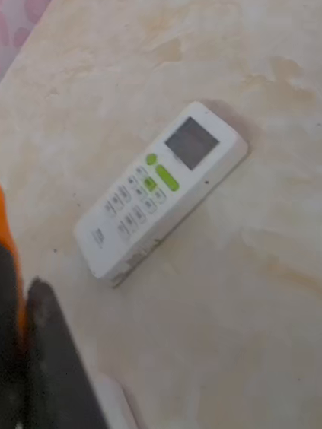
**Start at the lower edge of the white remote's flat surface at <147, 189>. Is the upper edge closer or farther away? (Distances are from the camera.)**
Farther away.

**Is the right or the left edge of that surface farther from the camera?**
Left.

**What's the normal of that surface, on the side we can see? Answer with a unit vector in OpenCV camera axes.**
(-0.54, -0.43, -0.72)

